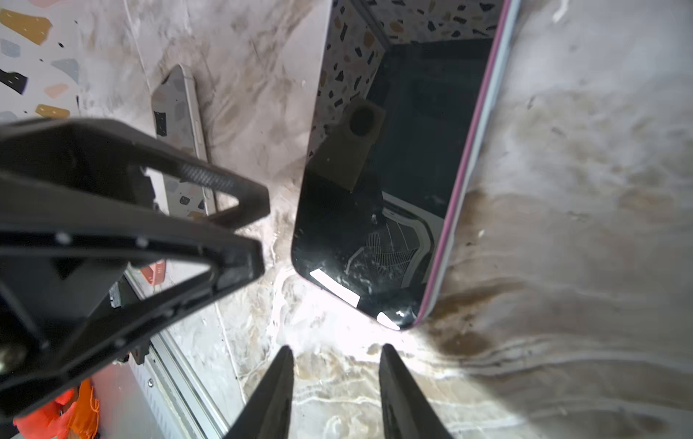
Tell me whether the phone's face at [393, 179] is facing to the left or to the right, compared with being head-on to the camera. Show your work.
Normal (right, down, forward): (-0.49, 0.02, -0.87)
Result: Left.

